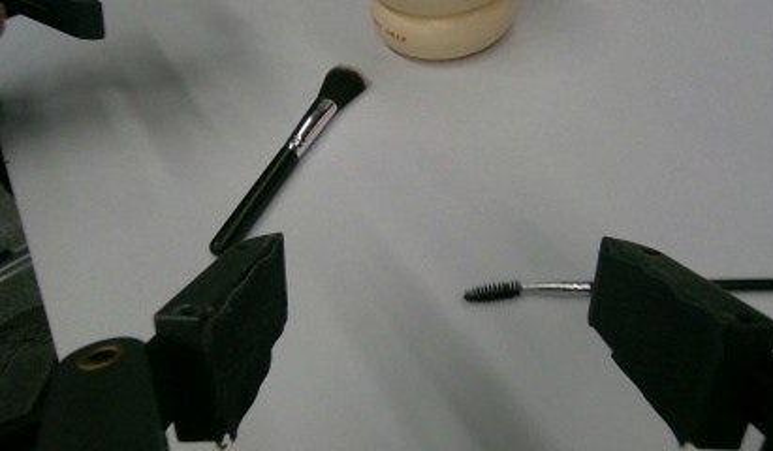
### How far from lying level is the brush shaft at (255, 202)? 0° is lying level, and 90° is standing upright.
2 deg

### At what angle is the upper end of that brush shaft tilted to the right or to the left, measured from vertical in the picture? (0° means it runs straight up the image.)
right by 37 deg

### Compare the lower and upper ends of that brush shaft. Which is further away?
upper

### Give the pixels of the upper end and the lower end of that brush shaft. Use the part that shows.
(292, 152) and (216, 253)

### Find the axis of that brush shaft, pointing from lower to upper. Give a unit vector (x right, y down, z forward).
(0.47, -0.80, 0.37)

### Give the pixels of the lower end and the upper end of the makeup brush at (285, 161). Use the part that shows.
(217, 254) and (353, 69)

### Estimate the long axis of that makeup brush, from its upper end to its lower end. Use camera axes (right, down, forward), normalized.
(-0.43, 0.80, -0.41)

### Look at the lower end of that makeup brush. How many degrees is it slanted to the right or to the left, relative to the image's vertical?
left by 36 deg

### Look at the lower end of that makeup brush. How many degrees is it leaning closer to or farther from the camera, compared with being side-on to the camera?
closer by 26 deg

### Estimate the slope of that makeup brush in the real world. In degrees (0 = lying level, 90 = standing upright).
0 deg

